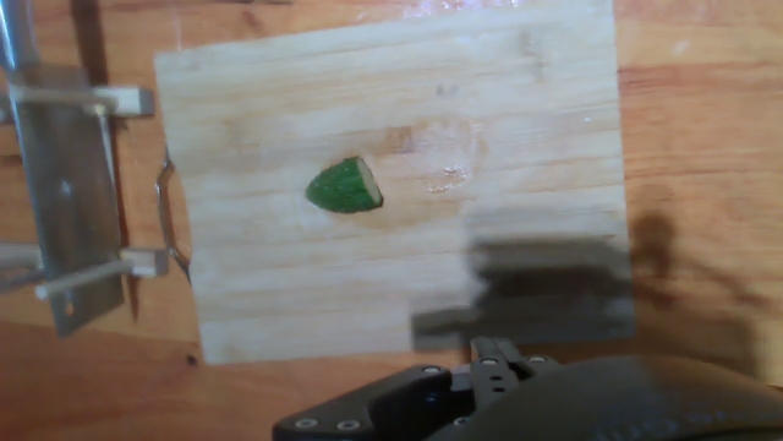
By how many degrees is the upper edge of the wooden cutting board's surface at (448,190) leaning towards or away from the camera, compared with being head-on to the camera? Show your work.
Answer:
Normal (right, down, forward): [-0.14, 0.13, -0.98]
Result: 5 deg towards the camera.
